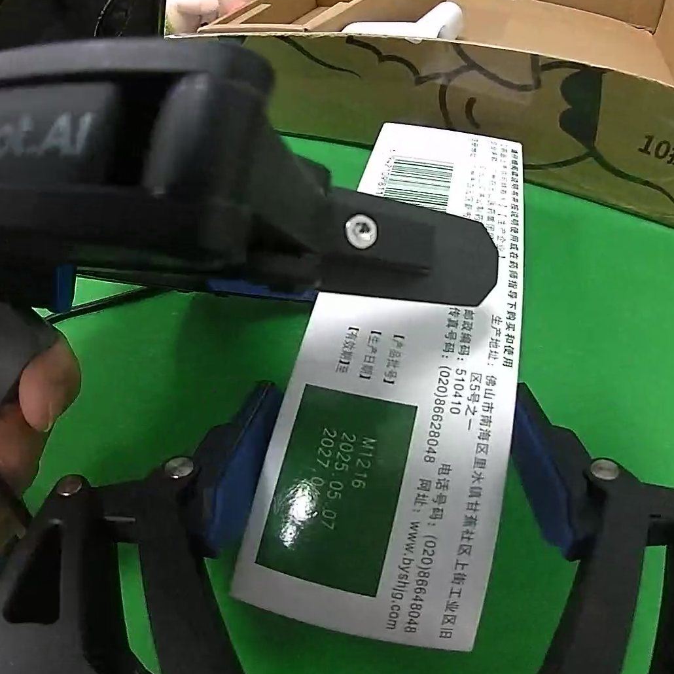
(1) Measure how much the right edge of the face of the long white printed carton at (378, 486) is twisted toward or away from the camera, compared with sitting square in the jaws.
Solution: Toward the camera by 1 degree
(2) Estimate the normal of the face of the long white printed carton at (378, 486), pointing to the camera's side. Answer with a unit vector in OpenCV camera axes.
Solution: (-0.14, -0.36, -0.92)
